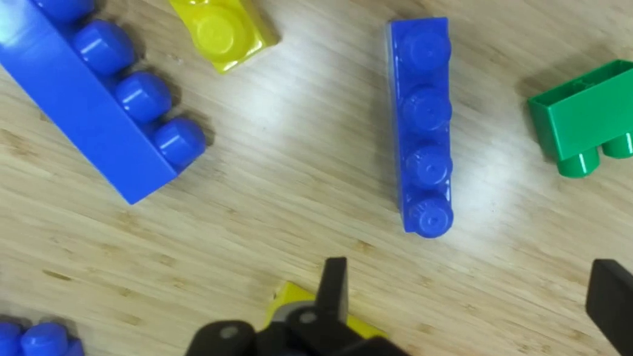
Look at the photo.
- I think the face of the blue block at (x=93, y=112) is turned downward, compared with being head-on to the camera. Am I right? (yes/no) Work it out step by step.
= Normal (right, down, forward): [-0.05, 0.28, -0.96]
Result: yes
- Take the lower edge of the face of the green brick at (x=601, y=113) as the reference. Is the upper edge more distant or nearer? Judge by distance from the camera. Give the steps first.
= Normal (right, down, forward): [-0.12, 0.31, -0.94]
Result: nearer
